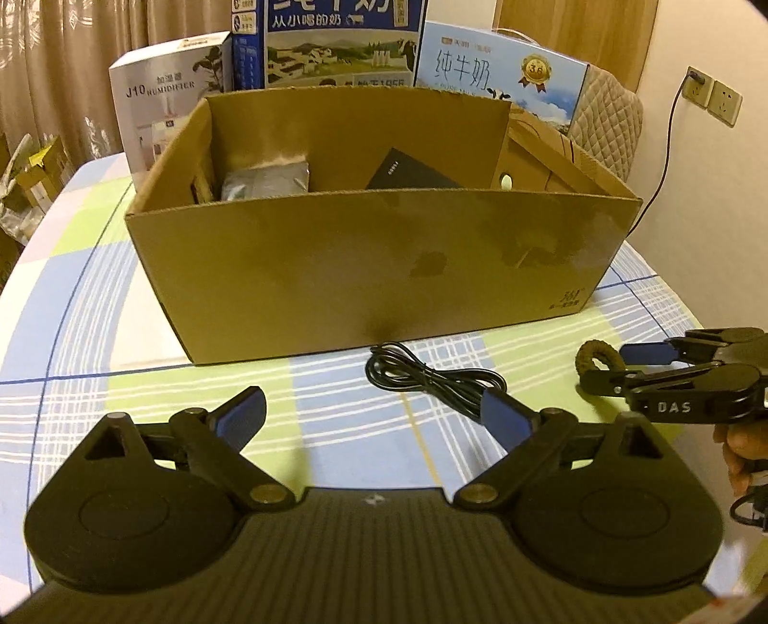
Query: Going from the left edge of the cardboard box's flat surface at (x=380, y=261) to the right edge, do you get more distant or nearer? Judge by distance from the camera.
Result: More distant
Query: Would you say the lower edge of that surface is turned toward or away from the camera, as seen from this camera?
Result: Away
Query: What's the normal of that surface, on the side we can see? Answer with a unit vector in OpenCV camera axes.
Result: x=0.23, y=0.76, z=-0.61
